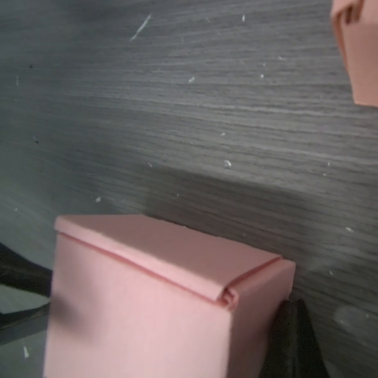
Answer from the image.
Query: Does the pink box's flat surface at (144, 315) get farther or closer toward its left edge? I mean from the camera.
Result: farther
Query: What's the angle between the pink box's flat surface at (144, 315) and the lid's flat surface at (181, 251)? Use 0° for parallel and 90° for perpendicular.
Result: 88°
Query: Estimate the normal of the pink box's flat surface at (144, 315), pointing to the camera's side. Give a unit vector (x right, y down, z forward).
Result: x=-0.74, y=0.00, z=-0.68
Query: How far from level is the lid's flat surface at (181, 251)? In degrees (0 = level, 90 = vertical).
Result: 89°
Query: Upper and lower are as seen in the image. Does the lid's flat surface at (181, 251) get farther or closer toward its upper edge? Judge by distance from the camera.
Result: farther
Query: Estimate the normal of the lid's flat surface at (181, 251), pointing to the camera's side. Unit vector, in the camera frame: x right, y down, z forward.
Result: x=0.11, y=-0.99, z=-0.08
